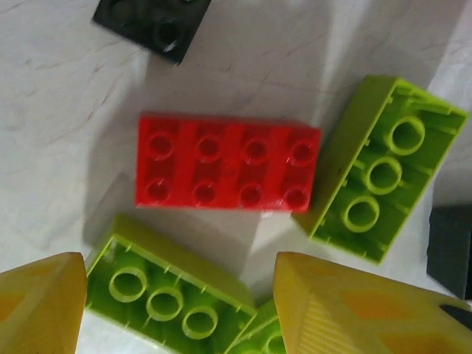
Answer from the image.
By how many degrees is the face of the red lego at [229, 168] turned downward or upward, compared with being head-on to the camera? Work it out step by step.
Normal (right, down, forward): x=0.22, y=0.25, z=-0.94
Result: 13 deg down
